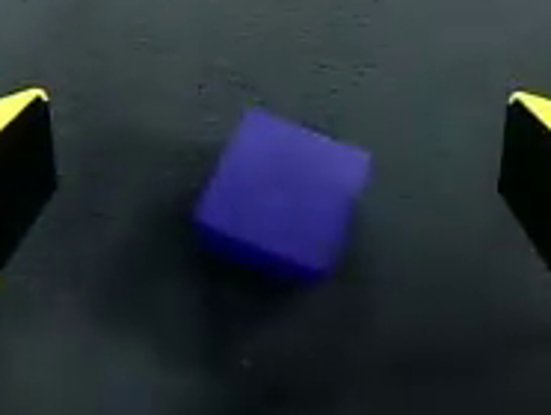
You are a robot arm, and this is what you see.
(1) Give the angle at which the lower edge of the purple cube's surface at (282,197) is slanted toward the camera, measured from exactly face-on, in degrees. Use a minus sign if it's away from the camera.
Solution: 15
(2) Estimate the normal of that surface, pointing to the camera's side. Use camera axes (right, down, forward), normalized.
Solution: x=0.06, y=-0.24, z=-0.97
